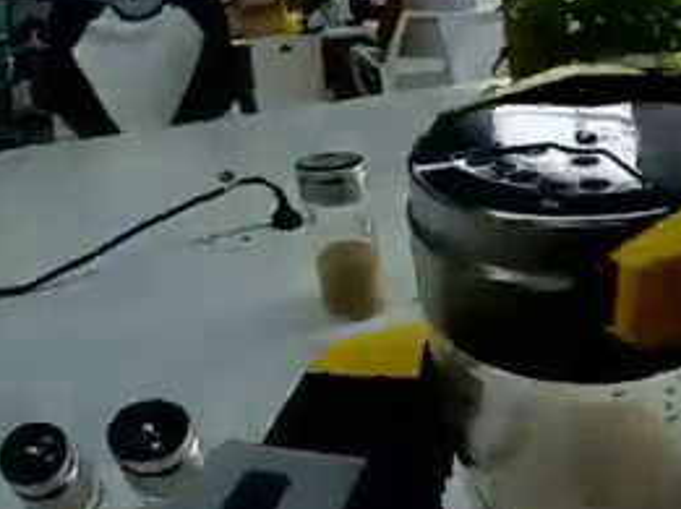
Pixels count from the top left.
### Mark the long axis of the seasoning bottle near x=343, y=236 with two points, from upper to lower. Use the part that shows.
x=329, y=152 and x=360, y=319

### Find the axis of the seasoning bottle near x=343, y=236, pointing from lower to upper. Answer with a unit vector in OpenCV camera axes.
(-0.16, -0.88, -0.44)

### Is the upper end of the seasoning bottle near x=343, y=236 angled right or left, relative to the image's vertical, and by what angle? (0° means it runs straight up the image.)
11 degrees left

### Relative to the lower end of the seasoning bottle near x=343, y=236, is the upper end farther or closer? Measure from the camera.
Closer

